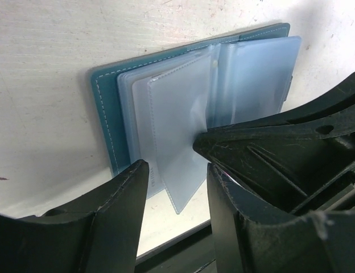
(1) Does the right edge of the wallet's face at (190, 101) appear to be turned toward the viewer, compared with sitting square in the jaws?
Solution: No
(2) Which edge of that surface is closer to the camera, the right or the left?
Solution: Left
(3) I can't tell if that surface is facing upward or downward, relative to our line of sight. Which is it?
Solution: Down
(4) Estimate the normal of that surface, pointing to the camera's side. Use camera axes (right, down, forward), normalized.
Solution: (0.54, 0.46, -0.71)
